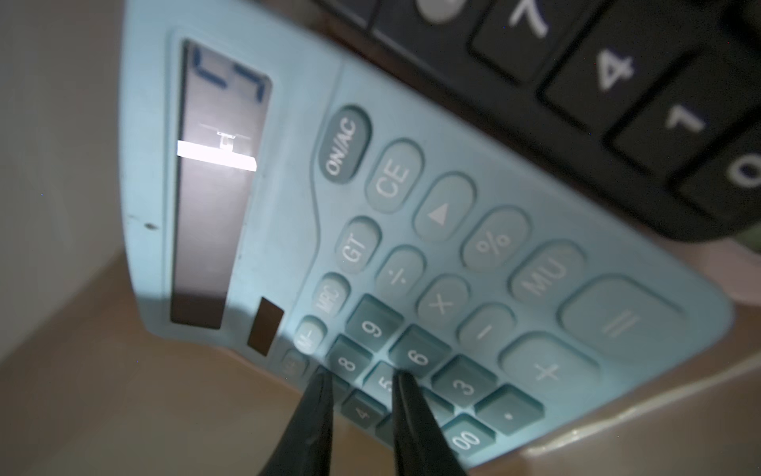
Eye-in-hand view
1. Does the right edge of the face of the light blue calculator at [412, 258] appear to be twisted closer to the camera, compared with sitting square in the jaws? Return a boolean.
True
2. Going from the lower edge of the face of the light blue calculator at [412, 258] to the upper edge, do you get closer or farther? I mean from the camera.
Closer.
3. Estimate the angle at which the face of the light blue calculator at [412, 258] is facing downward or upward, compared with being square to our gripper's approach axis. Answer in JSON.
{"direction": "down", "degrees": 1}
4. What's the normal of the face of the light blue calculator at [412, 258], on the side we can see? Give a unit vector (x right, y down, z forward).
(-0.21, 0.45, -0.87)
